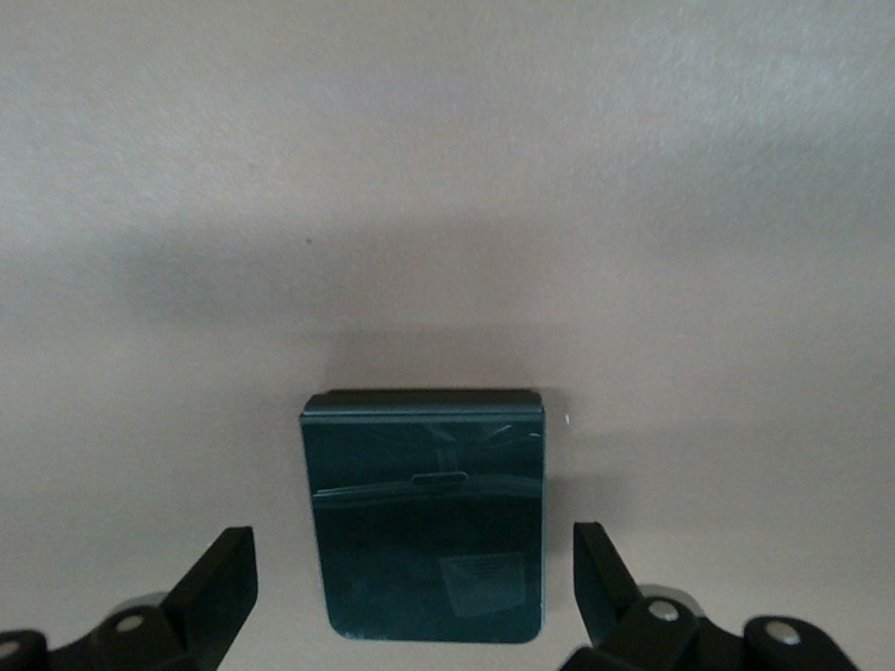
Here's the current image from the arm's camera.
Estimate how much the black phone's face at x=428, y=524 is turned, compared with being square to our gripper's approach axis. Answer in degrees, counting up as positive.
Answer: -10
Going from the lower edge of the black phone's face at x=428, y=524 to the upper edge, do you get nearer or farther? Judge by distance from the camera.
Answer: nearer
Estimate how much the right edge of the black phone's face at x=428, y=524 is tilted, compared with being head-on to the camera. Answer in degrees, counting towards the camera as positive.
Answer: 6
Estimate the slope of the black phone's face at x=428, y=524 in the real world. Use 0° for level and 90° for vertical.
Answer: 2 degrees
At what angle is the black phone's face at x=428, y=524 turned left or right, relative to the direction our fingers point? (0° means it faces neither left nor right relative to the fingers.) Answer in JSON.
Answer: {"direction": "left", "degrees": 4}
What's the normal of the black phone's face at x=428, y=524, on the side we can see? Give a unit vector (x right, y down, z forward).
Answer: (-0.06, 0.28, -0.96)
